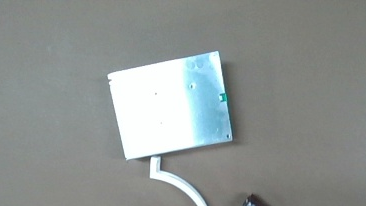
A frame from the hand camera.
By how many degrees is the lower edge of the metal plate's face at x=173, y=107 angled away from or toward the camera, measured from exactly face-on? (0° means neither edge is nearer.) 3 degrees toward.
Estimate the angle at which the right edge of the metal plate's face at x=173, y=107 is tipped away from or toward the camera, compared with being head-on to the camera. 7 degrees toward.
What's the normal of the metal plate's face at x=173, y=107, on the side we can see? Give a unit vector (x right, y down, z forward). (-0.09, -0.06, -0.99)
